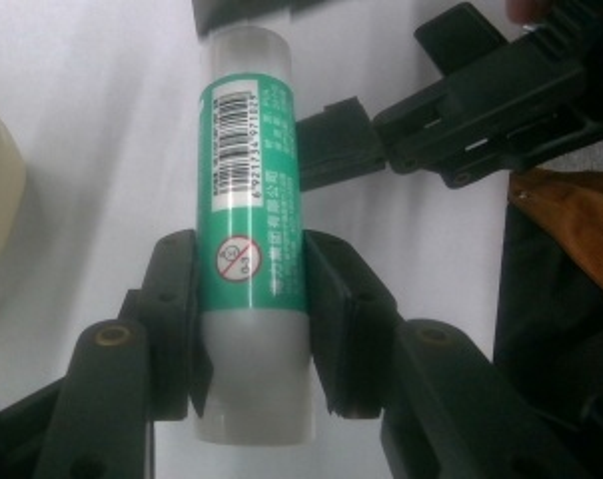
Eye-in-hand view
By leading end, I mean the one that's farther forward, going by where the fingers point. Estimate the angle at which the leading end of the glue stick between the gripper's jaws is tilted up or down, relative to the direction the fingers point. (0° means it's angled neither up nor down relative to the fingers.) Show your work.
Ends: upper [244, 26]; lower [256, 443]
Axis, lower to upper (right, down, forward): (-0.06, -0.95, 0.31)
Fingers: (-0.20, -0.30, 0.93)
Result: up by 54°
